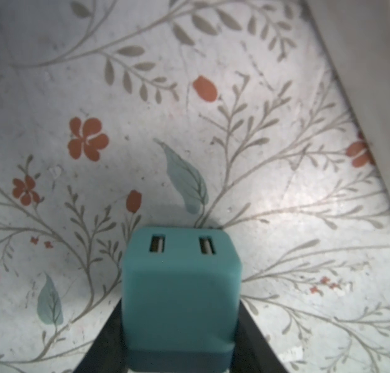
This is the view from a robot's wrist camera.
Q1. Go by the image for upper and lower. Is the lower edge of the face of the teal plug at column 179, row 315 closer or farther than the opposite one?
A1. Farther

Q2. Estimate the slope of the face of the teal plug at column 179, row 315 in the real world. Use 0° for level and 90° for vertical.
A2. 7°

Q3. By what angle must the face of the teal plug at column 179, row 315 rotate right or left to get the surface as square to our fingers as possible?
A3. Turn it 2° right

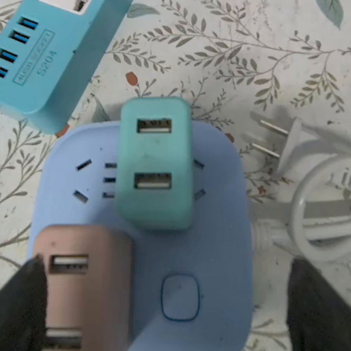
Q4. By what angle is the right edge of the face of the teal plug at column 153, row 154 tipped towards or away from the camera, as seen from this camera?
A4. 7° towards

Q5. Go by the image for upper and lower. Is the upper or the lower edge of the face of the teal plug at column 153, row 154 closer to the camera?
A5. Lower

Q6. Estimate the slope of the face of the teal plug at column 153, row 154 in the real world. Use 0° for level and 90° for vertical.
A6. 6°

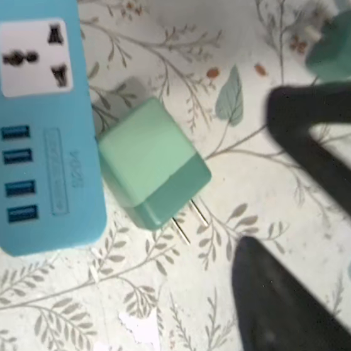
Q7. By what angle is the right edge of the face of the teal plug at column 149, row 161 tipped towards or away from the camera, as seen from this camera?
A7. 21° away

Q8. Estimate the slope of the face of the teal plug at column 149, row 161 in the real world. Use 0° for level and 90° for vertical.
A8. 3°

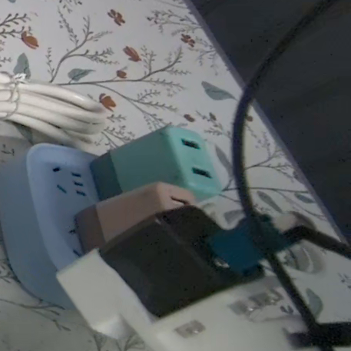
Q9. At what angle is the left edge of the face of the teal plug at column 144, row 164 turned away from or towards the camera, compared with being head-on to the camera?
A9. 38° away

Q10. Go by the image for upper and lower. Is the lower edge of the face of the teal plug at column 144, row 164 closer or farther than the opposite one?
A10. Closer

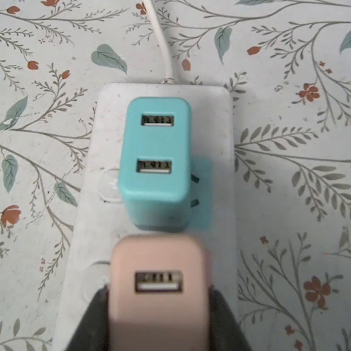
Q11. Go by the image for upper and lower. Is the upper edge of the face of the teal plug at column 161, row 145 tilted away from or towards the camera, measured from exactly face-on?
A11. Away

